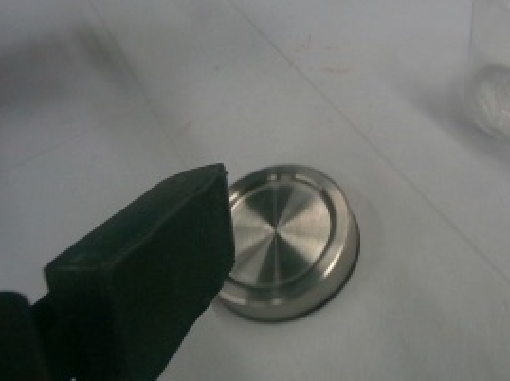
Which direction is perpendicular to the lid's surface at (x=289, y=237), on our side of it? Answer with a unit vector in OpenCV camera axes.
x=-0.32, y=-0.53, z=-0.79
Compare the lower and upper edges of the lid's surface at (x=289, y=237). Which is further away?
upper
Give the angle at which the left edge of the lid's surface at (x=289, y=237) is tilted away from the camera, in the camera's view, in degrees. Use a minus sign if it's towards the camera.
17
